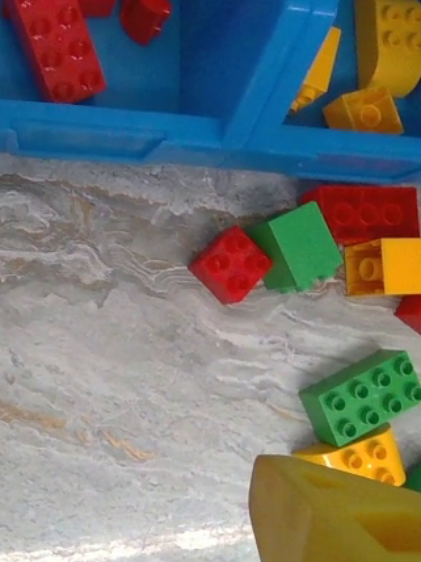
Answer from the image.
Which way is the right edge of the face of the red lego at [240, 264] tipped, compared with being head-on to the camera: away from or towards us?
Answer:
Away
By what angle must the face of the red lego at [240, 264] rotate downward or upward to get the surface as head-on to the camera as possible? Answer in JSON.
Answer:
{"turn": "down", "degrees": 8}
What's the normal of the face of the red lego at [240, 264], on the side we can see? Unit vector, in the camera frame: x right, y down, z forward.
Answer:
x=0.35, y=-0.10, z=-0.93
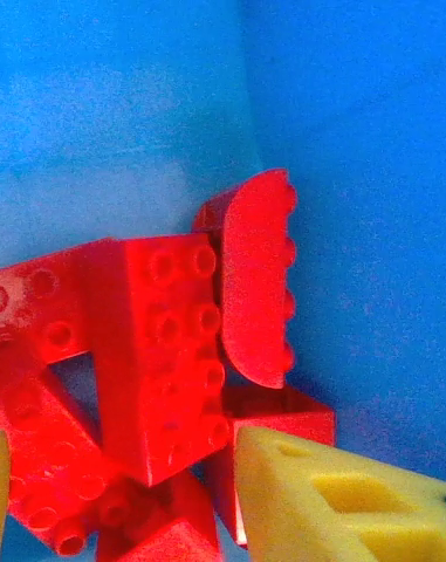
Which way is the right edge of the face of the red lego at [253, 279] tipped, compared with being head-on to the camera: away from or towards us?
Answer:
Away
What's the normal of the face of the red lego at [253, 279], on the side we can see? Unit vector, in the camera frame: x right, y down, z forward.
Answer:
x=0.35, y=0.05, z=-0.93
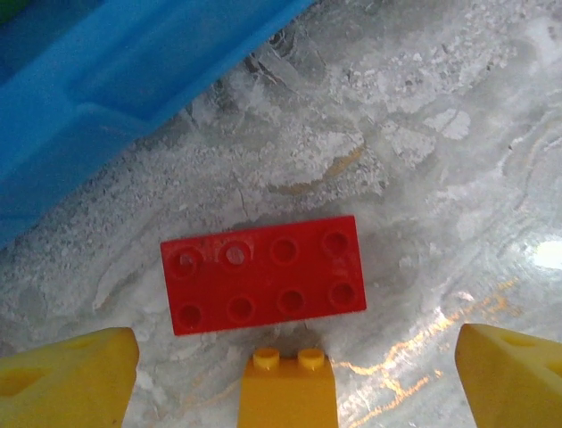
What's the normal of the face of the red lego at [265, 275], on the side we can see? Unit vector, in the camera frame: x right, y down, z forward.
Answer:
x=-0.02, y=0.05, z=-1.00
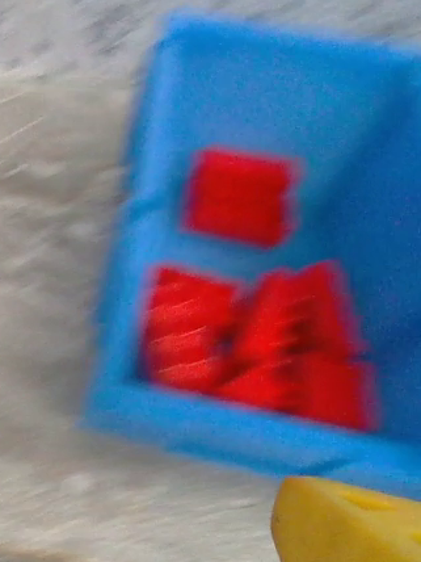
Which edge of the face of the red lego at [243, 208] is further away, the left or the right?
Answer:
Right
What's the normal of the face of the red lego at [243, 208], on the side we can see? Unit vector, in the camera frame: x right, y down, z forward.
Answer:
x=0.19, y=0.08, z=-0.98
